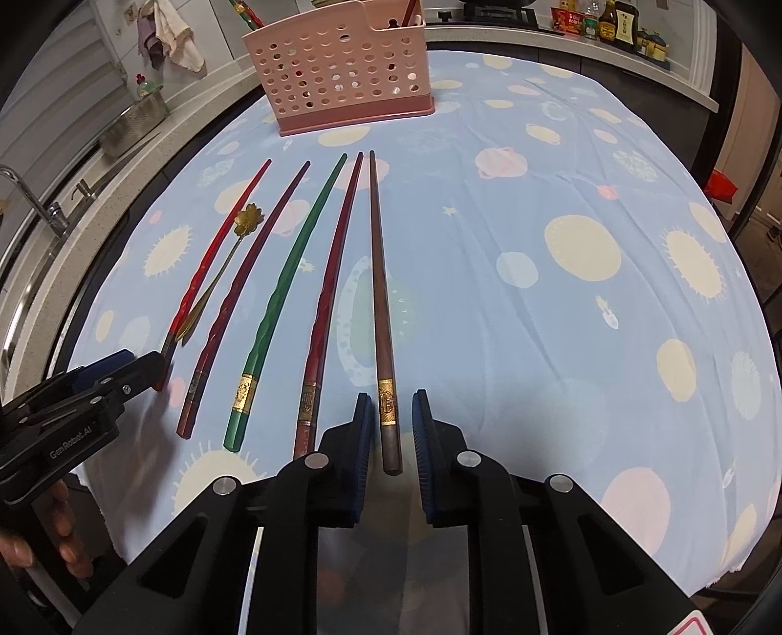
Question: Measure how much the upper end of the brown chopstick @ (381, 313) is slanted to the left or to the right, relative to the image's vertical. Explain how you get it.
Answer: Ends: upper (371, 150); lower (394, 476)
Result: 4° left.

